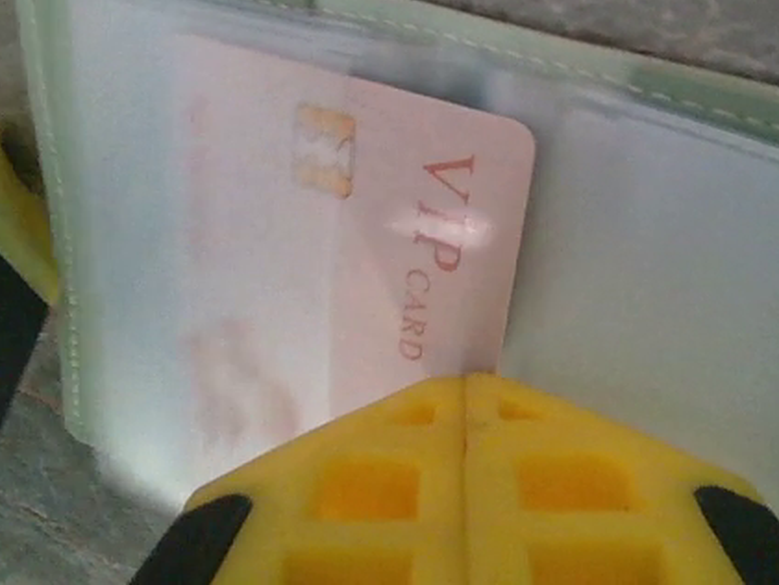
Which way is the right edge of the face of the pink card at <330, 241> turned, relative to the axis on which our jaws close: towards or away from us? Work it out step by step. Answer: Normal (right, down, forward): (-0.55, 0.43, -0.72)
Line between the fingertips: (0.99, 0.01, -0.10)
Result: Towards us.
